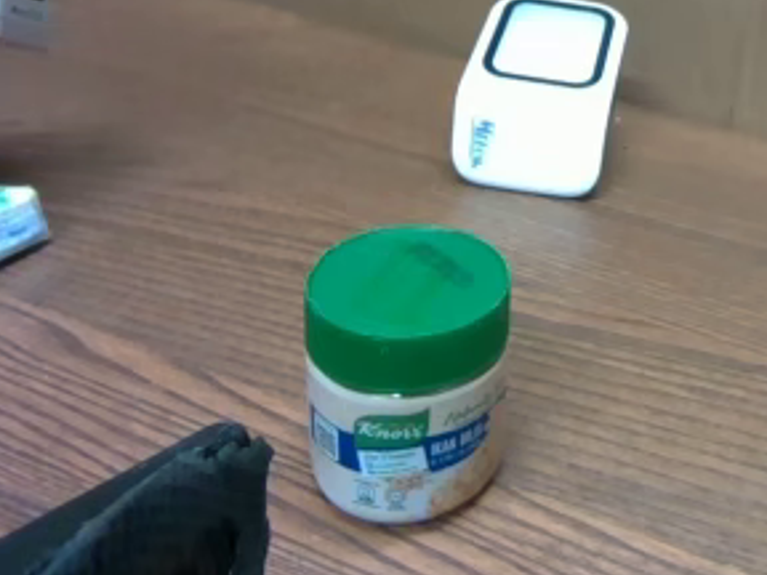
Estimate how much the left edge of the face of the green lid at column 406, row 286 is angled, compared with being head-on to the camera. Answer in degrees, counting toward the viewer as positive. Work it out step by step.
Normal (right, down, forward): [-0.10, -0.76, -0.65]
Result: -8
